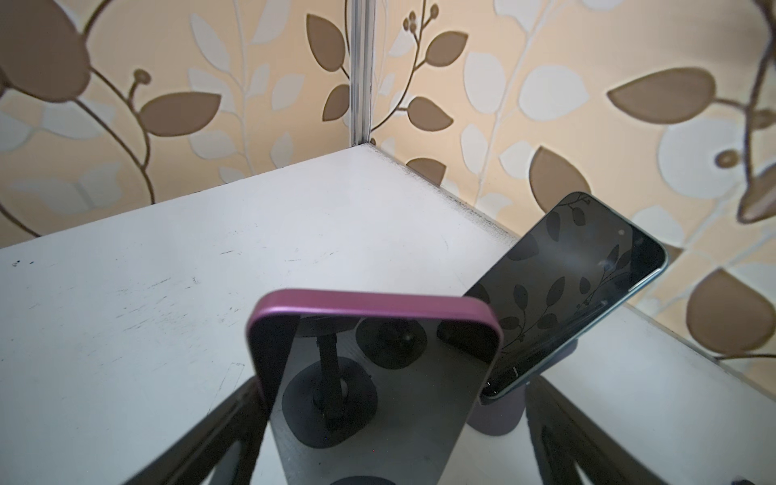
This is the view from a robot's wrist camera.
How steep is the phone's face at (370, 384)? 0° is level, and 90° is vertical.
81 deg
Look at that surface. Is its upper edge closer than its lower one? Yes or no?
yes
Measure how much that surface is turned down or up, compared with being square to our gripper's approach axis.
5 deg down
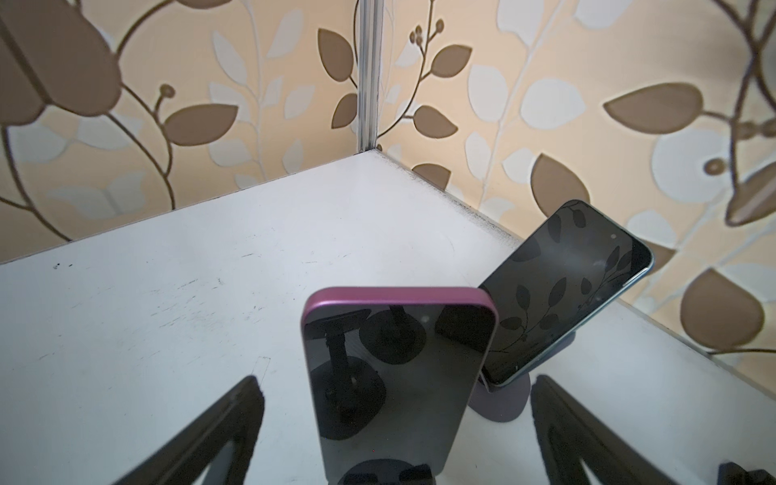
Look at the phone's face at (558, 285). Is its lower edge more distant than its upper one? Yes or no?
no
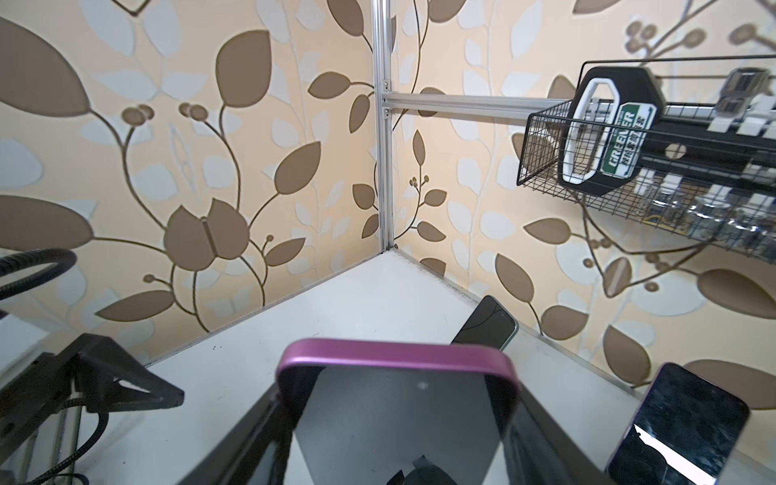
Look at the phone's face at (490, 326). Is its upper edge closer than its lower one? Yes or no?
no
